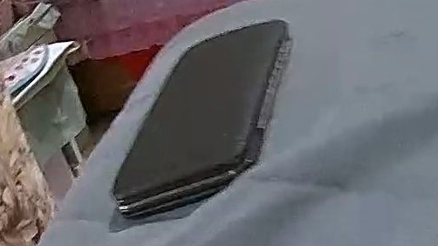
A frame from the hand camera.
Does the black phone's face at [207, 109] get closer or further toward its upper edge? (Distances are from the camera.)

Further

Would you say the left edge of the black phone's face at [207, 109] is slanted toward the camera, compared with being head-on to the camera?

No

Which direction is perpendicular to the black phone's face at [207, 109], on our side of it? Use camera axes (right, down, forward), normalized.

x=-0.38, y=-0.81, z=-0.46

